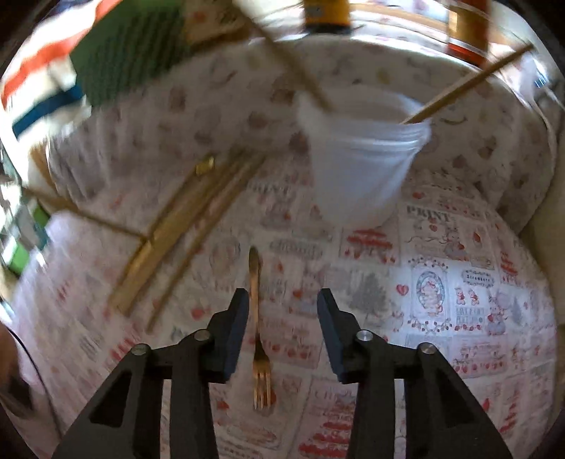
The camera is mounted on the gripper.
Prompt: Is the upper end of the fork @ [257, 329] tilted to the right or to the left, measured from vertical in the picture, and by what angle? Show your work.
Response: Ends: upper [252, 247]; lower [265, 409]
Result: 5 degrees left.

